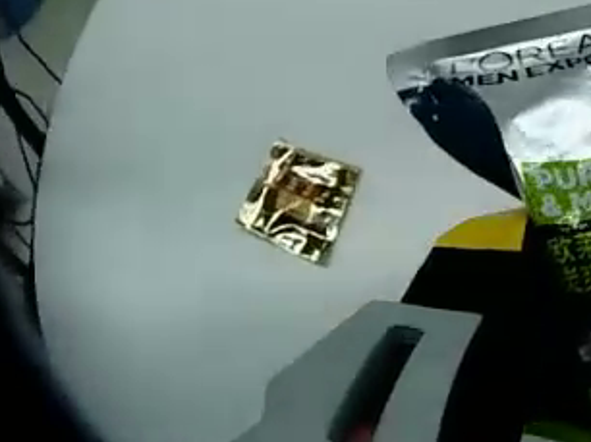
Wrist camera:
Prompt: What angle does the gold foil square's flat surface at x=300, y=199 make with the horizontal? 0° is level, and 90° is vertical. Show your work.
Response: Normal (right, down, forward): x=-0.39, y=-0.36, z=-0.85
Up: x=-0.39, y=-0.37, z=-0.85
Result: 0°

